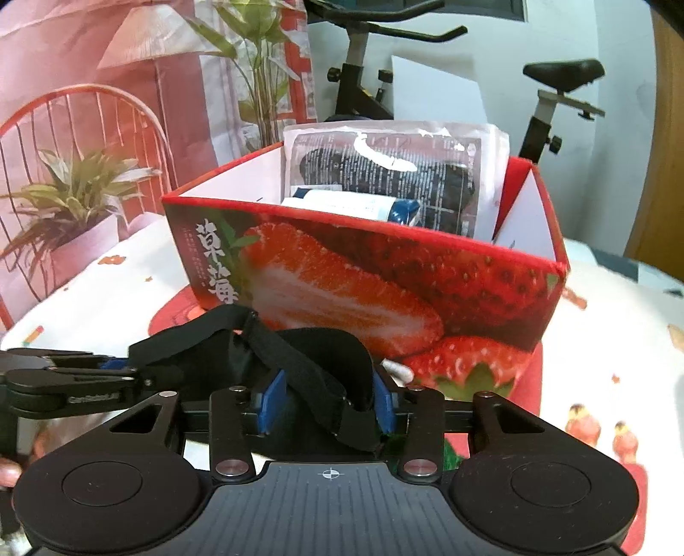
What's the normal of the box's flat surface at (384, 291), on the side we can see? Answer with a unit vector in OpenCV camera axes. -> (-0.45, 0.54, -0.71)
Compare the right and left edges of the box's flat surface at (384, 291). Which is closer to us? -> Right.
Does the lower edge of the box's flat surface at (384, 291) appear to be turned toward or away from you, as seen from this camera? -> Away.
